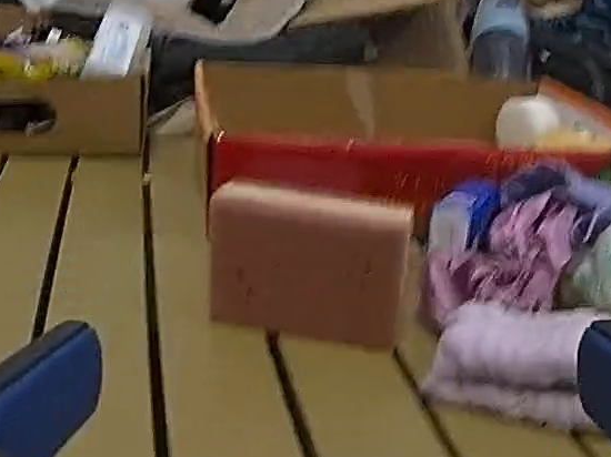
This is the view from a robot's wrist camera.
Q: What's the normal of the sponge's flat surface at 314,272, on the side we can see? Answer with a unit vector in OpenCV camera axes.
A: [-0.25, 0.37, -0.90]
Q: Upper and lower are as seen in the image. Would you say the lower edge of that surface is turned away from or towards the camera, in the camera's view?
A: away
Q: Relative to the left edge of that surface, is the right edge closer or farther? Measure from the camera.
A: closer
